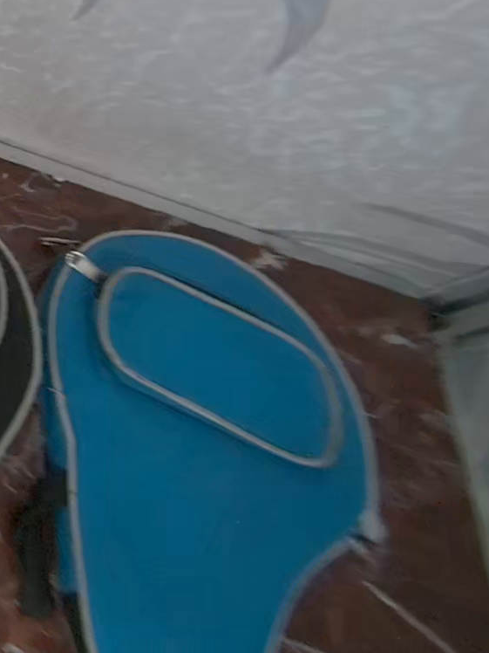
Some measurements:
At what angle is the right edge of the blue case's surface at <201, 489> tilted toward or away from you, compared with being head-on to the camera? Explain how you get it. Normal (right, down, forward): [0.61, -0.29, -0.74]
Result: Away from me by 35°
